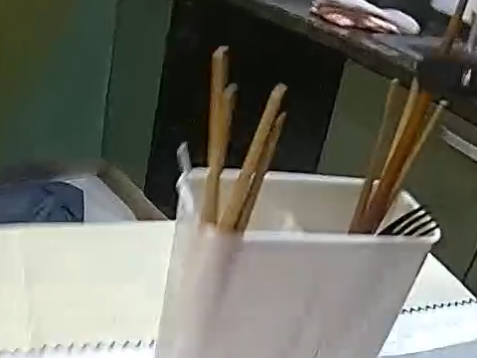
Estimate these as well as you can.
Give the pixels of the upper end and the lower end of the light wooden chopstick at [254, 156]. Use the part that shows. [282, 83] and [226, 228]
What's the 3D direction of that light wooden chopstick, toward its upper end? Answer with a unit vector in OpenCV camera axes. [0.29, -0.76, -0.58]
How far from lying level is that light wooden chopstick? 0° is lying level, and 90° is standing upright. 79 degrees
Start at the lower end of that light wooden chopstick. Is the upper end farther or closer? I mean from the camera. closer
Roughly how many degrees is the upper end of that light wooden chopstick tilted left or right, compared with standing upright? right by 7 degrees
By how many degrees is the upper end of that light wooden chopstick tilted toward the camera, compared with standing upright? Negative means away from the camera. 9
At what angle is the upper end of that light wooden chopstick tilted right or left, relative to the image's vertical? right by 21 degrees
